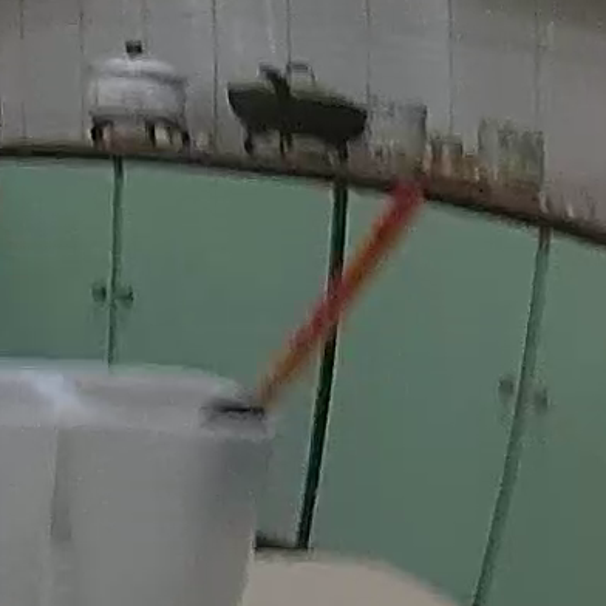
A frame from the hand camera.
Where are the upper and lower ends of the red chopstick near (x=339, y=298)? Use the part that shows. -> (x=419, y=187) and (x=255, y=410)
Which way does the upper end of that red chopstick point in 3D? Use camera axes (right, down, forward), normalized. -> x=0.60, y=-0.79, z=-0.13
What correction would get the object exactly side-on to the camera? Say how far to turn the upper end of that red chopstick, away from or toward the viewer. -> Turn it away from the viewer by 6°.
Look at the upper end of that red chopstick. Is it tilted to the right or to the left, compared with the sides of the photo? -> To the right.
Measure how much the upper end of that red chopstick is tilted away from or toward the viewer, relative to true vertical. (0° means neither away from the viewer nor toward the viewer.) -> Toward the viewer by 2°.
